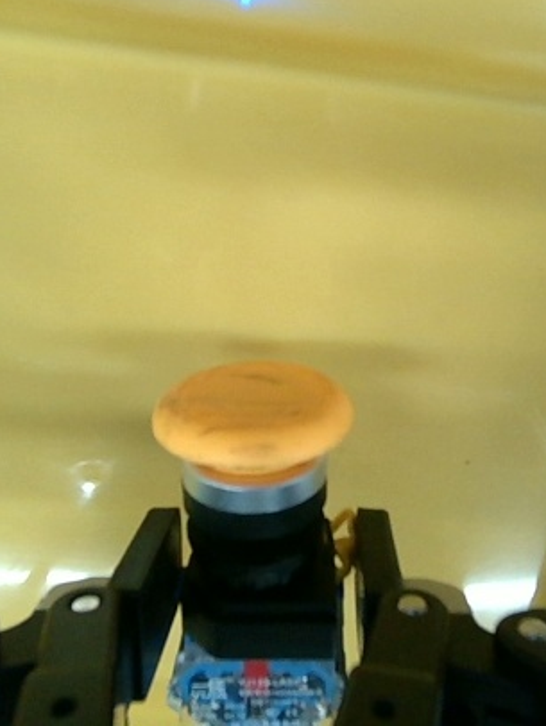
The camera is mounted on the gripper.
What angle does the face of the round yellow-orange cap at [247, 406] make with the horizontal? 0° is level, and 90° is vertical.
87°
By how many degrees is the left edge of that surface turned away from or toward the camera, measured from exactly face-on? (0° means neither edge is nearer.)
3° away from the camera
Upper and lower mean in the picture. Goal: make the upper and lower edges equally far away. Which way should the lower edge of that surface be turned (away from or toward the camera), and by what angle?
turn it 52° away from the camera
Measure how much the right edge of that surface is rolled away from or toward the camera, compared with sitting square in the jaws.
2° away from the camera
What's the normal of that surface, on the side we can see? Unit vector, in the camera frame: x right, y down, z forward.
[-0.02, -0.82, -0.57]
